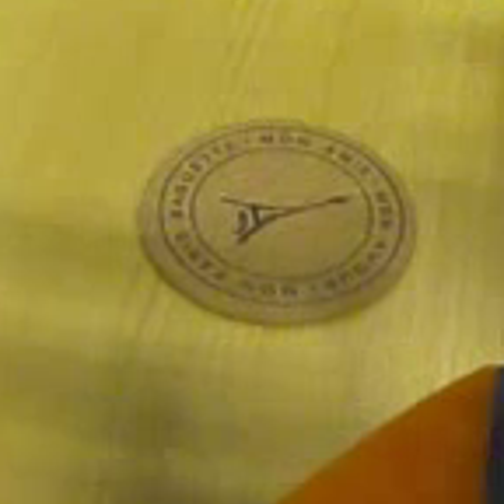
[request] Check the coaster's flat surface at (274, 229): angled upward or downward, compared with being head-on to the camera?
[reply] Upward.
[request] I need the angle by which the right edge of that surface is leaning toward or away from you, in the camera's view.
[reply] 3° away from me.
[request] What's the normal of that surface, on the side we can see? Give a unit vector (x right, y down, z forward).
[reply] x=0.02, y=-0.57, z=-0.82
